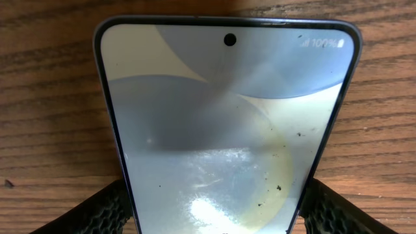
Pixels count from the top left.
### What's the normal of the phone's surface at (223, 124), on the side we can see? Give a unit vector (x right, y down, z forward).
x=0.02, y=0.46, z=-0.89

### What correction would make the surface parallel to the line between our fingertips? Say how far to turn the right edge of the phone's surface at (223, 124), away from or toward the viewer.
Turn it 1° toward the viewer

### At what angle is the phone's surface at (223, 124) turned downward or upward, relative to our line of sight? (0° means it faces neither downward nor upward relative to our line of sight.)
30° down

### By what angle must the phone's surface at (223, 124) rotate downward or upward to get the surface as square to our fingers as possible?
Turn it 2° up

